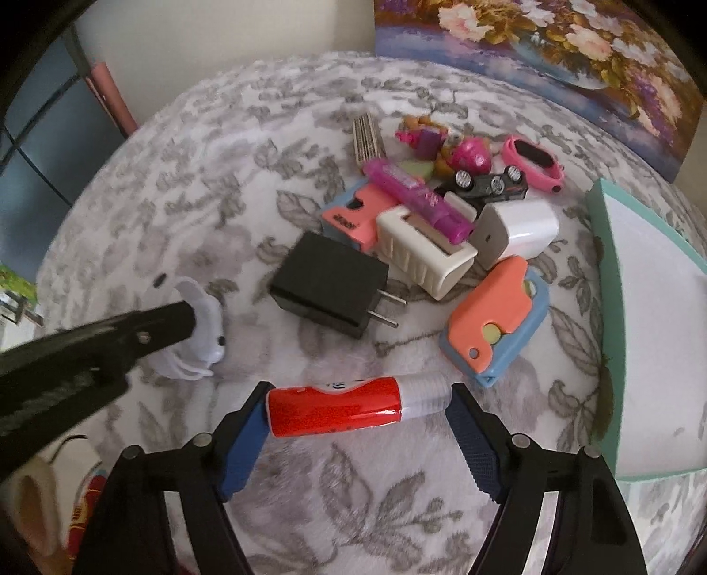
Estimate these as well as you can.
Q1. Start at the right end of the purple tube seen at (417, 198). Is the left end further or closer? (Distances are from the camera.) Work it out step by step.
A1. Ends: left (366, 161); right (466, 239)
Axis, right to left (right, down, forward): [-0.56, -0.68, 0.47]
Result: further

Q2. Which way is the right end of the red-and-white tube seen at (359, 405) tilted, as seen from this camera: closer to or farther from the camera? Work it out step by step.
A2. Ends: right (451, 388); left (267, 415)
Axis, left to right (right, down, forward): [0.98, -0.08, 0.17]
Result: farther from the camera

